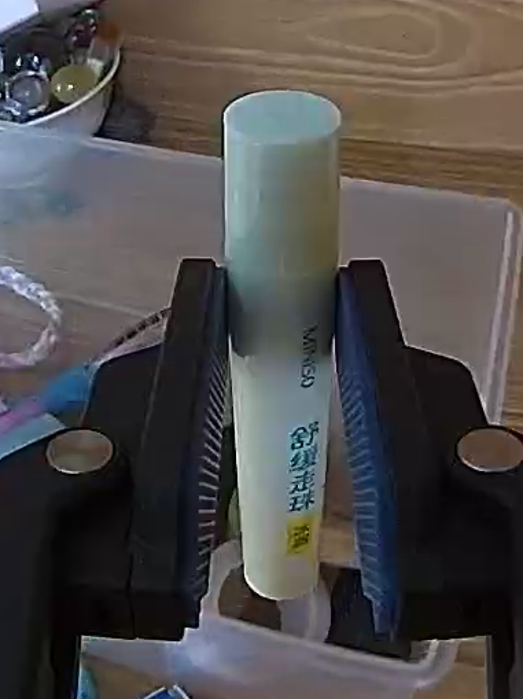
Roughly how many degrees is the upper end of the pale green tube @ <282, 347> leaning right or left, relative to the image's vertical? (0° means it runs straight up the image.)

0°

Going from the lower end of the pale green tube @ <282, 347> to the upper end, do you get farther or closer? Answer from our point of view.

closer

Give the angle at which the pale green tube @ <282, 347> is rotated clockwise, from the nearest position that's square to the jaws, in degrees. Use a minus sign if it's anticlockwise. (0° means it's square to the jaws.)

0

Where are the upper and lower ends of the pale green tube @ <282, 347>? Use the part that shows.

<283, 92> and <280, 600>

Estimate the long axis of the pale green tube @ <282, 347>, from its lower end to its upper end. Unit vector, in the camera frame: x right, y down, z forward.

x=-0.01, y=-0.77, z=-0.63

